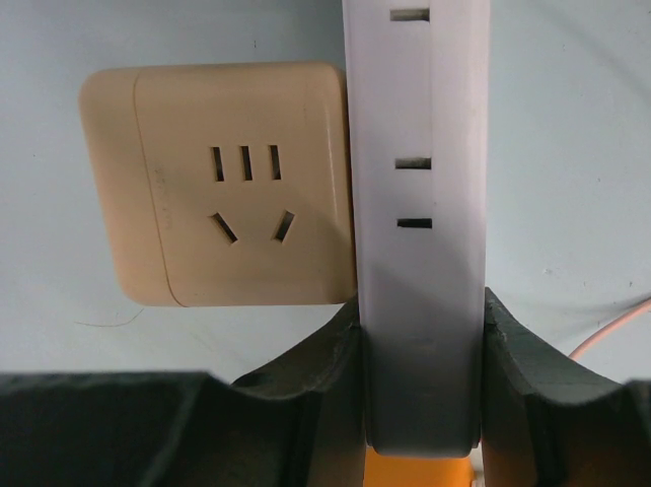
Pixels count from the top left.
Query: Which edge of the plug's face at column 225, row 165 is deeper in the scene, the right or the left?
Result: Left
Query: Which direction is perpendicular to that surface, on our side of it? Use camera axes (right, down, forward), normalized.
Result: [-0.20, 0.26, -0.95]
